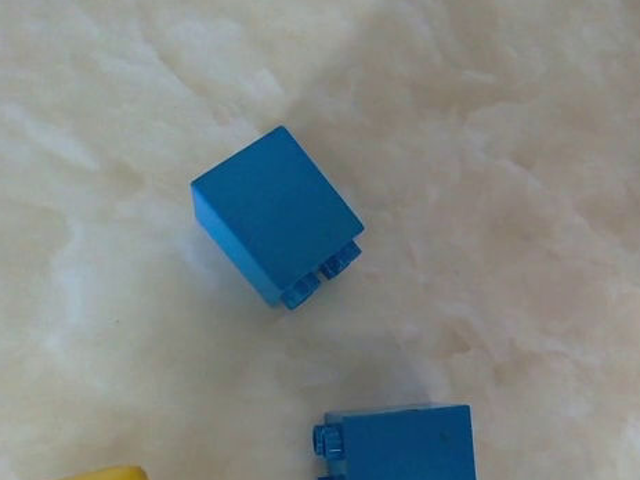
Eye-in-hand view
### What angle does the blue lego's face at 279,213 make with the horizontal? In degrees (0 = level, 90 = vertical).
1°

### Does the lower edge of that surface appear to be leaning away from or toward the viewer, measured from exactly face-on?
toward

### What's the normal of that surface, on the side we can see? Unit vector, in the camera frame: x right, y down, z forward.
x=0.17, y=-0.25, z=-0.95

